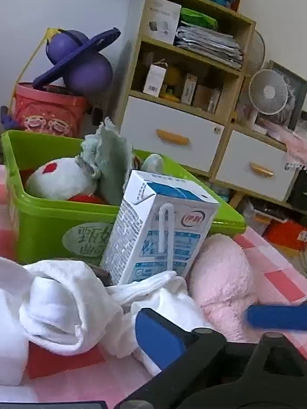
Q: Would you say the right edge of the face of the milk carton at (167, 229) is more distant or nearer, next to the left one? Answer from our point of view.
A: more distant
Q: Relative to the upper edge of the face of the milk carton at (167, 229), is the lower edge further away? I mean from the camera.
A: yes
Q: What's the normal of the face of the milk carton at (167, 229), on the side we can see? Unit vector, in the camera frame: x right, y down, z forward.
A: [0.47, 0.47, -0.75]
